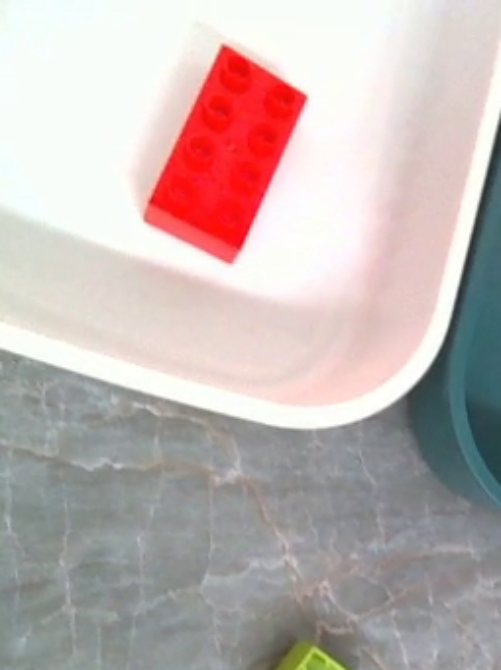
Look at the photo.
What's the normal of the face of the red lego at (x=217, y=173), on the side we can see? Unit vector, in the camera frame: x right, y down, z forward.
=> [0.24, -0.14, -0.96]
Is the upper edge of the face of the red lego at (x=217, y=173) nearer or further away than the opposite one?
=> further away
